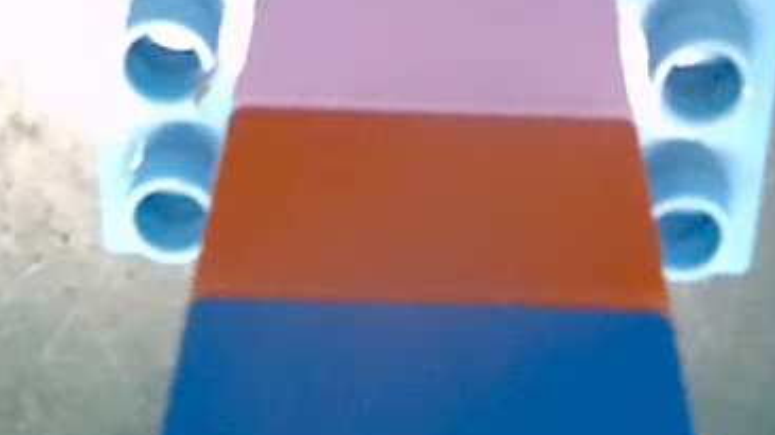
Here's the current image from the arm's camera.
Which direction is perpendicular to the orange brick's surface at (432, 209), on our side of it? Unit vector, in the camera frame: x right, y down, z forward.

(0.00, -0.77, -0.63)

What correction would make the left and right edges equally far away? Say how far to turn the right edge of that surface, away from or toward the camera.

turn it 2° toward the camera

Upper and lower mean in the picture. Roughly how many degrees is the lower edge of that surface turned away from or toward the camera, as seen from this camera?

51° toward the camera

